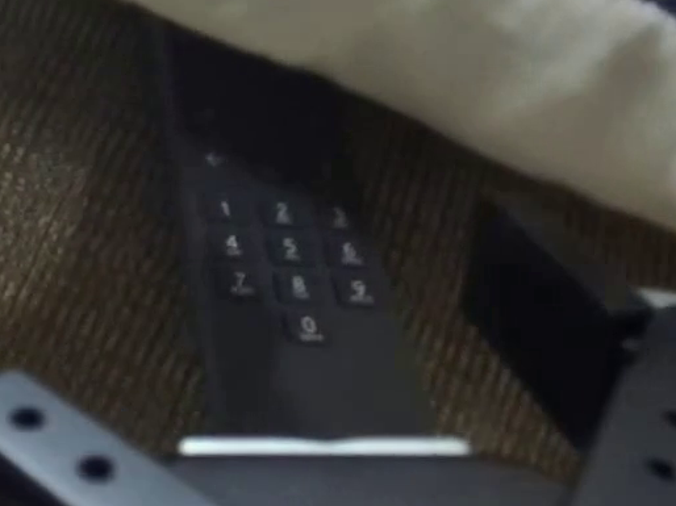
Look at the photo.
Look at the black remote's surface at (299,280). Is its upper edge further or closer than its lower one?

Further

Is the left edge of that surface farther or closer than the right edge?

Closer

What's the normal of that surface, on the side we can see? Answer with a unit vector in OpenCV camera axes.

x=0.33, y=-0.52, z=-0.79

